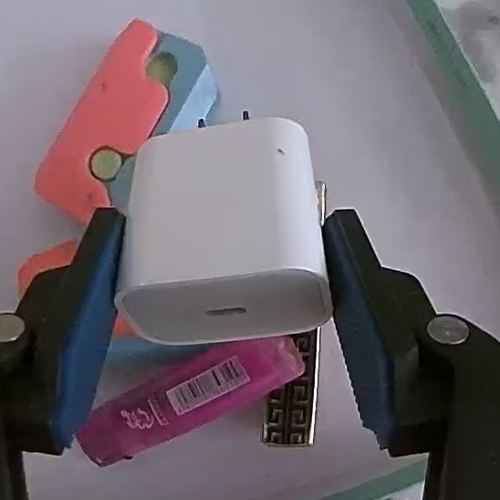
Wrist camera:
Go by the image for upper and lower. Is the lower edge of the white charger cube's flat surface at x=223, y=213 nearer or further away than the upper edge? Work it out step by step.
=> Normal (right, down, forward): (-0.09, -0.41, -0.91)
Result: nearer
